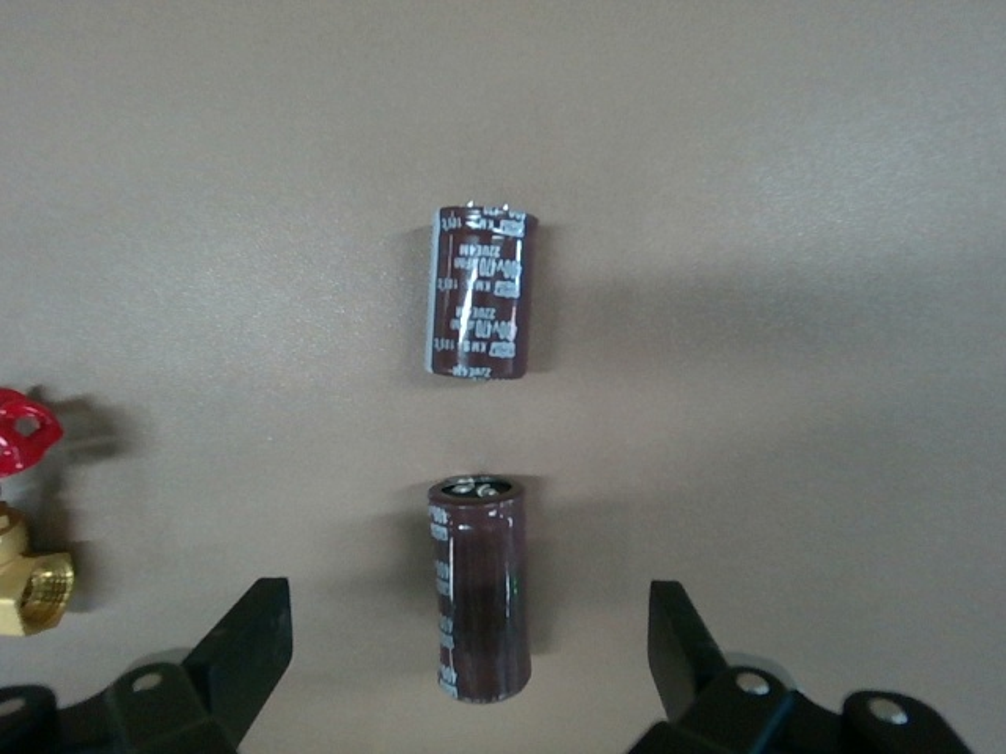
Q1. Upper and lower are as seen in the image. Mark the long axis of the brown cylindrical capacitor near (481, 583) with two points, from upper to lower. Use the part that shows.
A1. (476, 476) and (486, 702)

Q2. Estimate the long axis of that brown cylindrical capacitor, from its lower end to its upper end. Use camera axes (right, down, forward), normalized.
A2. x=-0.04, y=-1.00, z=-0.07

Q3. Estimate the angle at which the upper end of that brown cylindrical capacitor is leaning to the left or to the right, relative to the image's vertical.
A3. to the left by 3°

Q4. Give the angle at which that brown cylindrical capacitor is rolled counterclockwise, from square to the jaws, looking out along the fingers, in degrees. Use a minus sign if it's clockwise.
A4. 1

